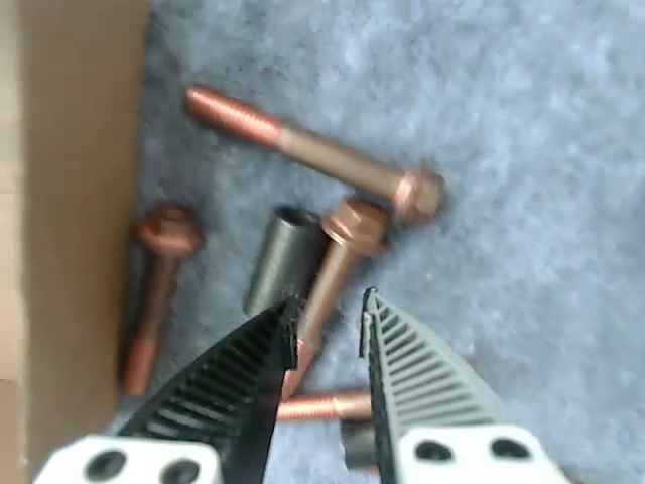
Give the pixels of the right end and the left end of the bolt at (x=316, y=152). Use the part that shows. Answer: (x=440, y=205) and (x=186, y=95)
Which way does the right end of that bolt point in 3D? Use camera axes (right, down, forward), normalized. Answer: x=0.91, y=0.41, z=-0.09
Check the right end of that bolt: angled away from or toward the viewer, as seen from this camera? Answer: Toward.
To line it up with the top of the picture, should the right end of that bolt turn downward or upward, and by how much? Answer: Turn it 23° up.
